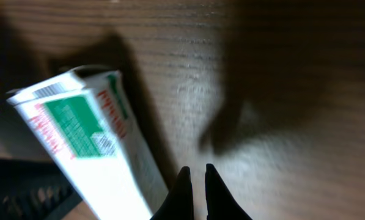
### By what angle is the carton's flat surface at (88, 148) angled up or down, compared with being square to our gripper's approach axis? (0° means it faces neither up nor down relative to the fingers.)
Down by 2 degrees

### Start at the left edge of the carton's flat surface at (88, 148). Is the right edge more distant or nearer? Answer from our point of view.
Nearer

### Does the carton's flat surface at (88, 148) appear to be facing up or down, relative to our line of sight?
Down

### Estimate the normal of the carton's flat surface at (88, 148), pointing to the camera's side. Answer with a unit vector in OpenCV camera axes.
[-0.30, 0.43, -0.85]

